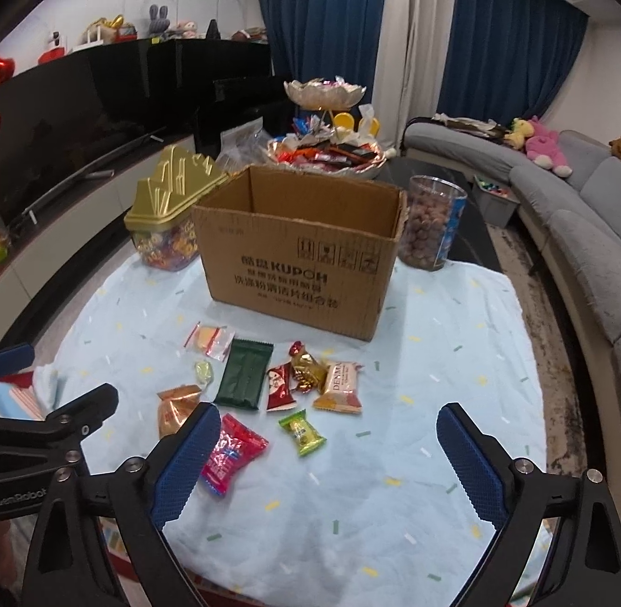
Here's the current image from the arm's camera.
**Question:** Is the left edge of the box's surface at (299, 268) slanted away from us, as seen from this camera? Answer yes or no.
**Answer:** Yes.

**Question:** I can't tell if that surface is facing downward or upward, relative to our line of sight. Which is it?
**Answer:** Down.

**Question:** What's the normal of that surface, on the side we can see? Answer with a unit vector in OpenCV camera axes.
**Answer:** x=-0.33, y=0.67, z=-0.66

